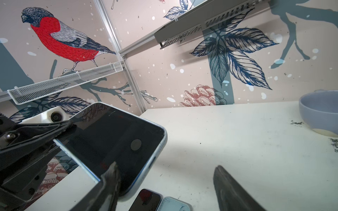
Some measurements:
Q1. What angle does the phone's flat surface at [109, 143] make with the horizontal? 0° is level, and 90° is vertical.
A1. 17°.

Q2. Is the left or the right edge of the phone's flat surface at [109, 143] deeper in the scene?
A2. Left.

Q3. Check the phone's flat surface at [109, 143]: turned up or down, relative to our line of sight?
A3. Up.

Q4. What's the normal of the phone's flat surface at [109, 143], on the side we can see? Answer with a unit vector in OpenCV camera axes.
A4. x=-0.26, y=-0.75, z=-0.61

